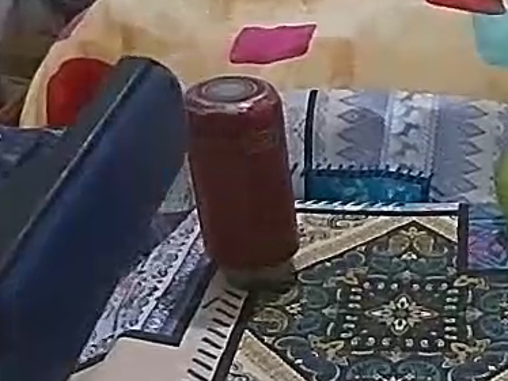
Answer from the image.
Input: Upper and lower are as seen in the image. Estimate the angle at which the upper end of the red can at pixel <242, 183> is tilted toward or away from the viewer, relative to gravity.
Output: 0 degrees.
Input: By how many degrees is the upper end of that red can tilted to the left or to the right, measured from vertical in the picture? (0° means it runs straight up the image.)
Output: To the left by 9 degrees.
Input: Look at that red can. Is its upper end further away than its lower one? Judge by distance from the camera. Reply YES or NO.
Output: NO
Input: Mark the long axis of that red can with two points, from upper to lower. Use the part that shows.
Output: <228, 76> and <260, 289>
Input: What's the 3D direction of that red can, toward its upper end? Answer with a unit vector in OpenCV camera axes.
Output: (-0.10, -0.88, -0.46)
